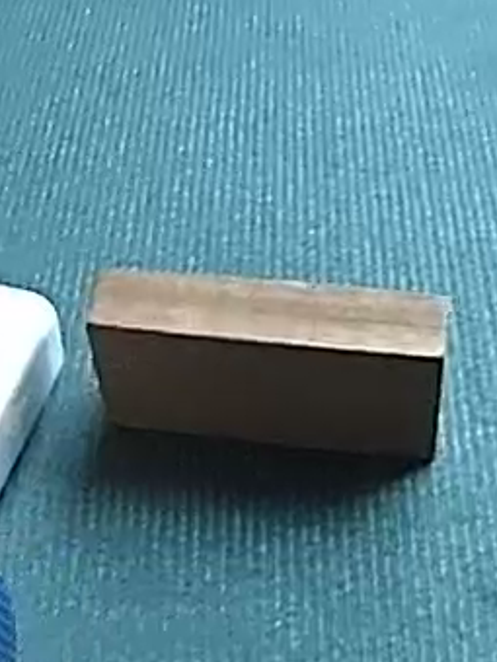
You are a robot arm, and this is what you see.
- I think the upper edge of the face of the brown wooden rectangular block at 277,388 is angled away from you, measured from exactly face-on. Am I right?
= No.
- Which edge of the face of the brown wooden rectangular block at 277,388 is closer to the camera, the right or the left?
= The right edge.
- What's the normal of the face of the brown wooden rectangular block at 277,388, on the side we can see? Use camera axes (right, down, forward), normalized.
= x=-0.17, y=0.69, z=-0.71
